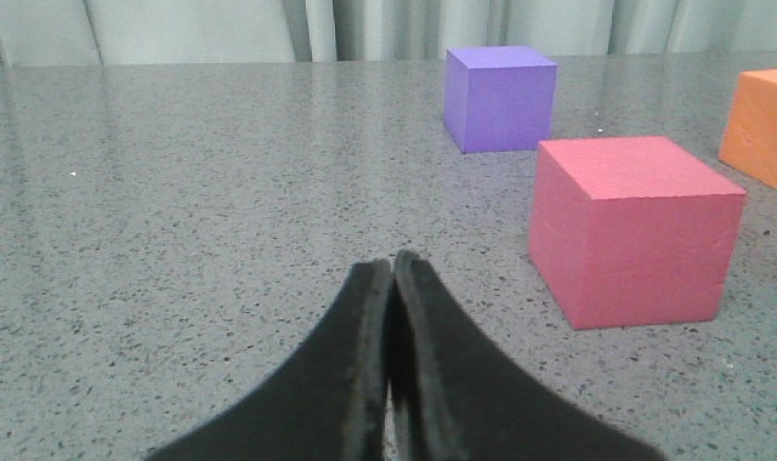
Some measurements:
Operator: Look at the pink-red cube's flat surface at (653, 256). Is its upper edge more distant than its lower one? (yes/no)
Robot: no
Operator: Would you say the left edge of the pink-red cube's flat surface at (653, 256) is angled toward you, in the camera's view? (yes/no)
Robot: yes
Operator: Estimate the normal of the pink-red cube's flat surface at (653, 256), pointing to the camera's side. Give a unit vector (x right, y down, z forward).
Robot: x=0.08, y=0.49, z=-0.87
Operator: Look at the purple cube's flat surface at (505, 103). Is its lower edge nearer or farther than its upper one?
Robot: farther
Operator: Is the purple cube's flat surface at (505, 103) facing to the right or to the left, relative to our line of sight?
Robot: to the right
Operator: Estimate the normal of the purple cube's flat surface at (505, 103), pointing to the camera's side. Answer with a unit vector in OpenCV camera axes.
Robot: x=0.13, y=0.50, z=-0.85
